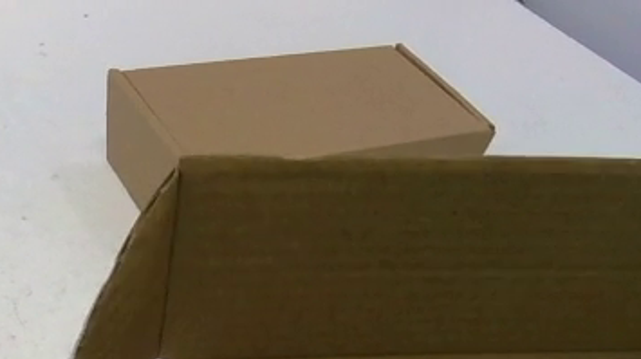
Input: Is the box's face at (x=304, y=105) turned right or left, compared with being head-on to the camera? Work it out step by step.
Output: Normal (right, down, forward): (0.24, -0.82, -0.51)
Result: Right.
